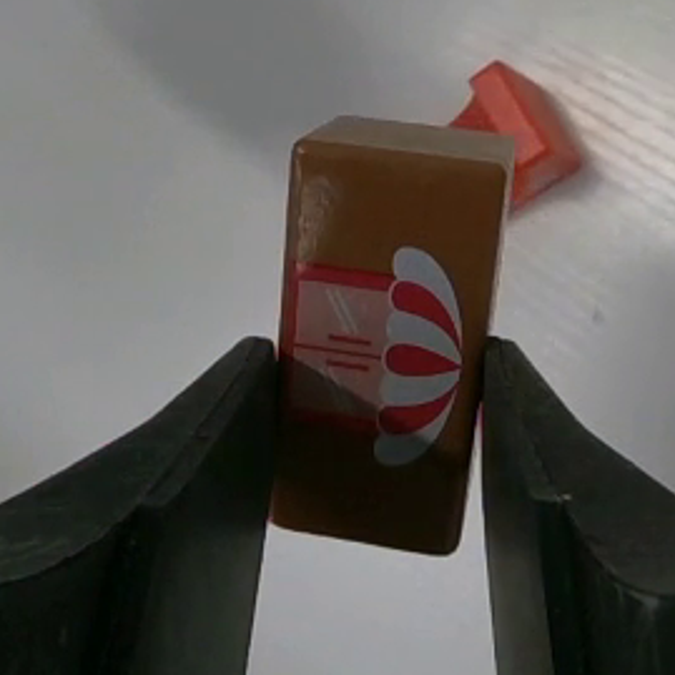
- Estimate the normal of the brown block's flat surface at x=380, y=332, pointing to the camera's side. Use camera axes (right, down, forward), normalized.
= [-0.20, 0.31, -0.93]
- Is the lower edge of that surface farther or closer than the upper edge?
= Farther
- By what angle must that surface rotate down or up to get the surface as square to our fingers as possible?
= Turn it 38° down
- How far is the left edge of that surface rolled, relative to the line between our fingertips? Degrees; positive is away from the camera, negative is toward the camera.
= 7
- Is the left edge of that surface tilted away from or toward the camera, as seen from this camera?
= Away from the camera
